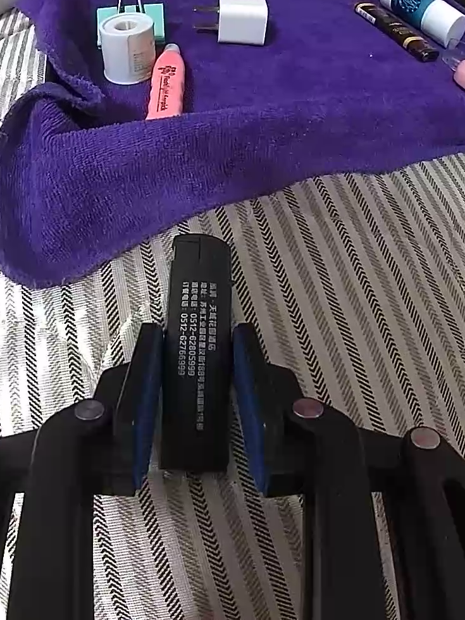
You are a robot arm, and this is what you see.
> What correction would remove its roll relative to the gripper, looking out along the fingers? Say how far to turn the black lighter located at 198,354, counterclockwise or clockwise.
Turn it 3° counterclockwise
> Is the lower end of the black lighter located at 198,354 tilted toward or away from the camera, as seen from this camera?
Toward
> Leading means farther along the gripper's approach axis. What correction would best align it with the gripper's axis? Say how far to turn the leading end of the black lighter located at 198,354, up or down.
Turn it 46° down
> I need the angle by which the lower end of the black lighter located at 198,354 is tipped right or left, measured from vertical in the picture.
2° left
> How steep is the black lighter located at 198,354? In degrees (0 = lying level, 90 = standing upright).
3°
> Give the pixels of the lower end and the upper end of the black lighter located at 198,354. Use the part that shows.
194,472 and 202,233
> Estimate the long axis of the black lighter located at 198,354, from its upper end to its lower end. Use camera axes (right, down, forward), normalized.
(0.00, 0.95, -0.31)
